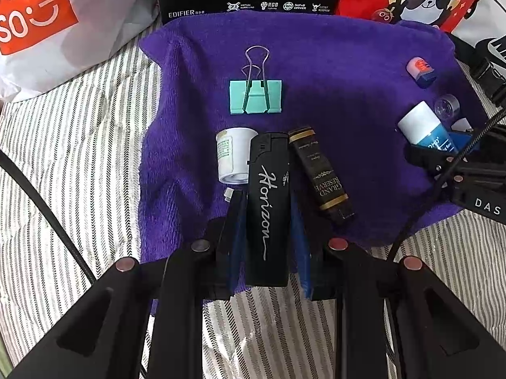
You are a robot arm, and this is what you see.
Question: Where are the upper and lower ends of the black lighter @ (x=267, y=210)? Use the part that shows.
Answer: (x=267, y=133) and (x=266, y=286)

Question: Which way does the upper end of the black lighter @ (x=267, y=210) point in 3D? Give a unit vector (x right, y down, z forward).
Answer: (0.02, -0.99, 0.16)

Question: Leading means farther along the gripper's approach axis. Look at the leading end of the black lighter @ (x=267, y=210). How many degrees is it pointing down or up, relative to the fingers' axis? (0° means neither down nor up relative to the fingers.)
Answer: 53 deg up

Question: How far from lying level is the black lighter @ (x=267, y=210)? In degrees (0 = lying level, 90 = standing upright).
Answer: 4 deg

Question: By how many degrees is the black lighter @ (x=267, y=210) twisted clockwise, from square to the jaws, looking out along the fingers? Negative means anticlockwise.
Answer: 1

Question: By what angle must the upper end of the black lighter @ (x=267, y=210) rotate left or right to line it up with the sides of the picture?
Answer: 0 deg

